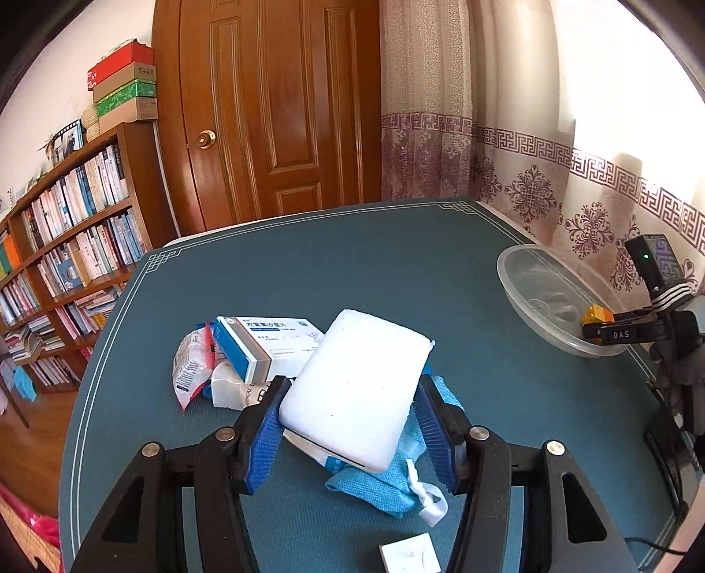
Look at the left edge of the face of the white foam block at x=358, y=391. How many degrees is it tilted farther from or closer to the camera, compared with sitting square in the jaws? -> 4° closer to the camera.
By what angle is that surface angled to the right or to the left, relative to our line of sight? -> 5° to the right.
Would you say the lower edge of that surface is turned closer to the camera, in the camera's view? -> Yes.
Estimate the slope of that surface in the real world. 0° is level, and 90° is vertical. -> 13°.
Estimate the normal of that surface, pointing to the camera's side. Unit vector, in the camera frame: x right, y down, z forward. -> (0.07, -0.65, -0.75)
